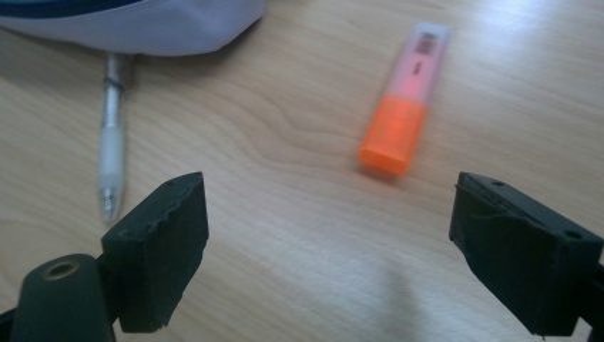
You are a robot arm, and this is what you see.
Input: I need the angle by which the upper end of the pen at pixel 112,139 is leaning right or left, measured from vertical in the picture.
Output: right by 3°
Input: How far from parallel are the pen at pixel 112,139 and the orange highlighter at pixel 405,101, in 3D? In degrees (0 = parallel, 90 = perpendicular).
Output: 42°
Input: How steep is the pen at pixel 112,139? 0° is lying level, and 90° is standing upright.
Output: 0°
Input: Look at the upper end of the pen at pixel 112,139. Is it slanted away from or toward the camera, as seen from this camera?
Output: away
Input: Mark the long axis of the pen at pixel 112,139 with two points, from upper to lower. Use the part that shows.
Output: 117,53 and 108,224
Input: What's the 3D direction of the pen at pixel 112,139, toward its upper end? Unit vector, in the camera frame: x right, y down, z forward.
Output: x=-0.28, y=-0.81, z=0.52
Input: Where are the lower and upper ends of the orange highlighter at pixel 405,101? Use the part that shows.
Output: 378,168 and 436,24
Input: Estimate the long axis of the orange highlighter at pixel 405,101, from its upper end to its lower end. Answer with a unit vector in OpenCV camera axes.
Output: x=-0.43, y=0.75, z=-0.50
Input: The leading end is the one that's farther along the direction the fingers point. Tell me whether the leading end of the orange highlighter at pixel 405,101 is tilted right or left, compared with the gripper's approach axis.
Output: right
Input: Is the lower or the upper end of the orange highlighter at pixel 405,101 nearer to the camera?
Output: lower
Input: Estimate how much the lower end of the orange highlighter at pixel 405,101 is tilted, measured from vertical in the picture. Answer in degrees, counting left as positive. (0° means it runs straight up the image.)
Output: 22
